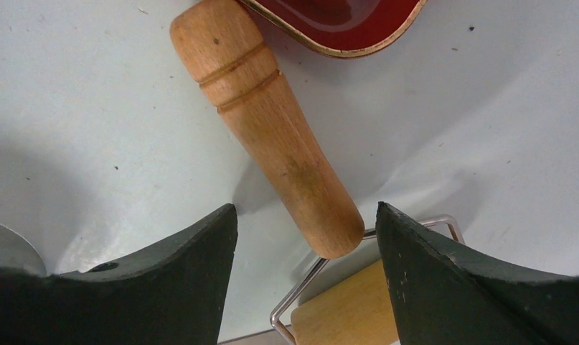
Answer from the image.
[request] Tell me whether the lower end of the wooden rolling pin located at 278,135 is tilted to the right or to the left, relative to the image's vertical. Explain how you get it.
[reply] Ends: lower 351,250; upper 196,4
Result: Right.
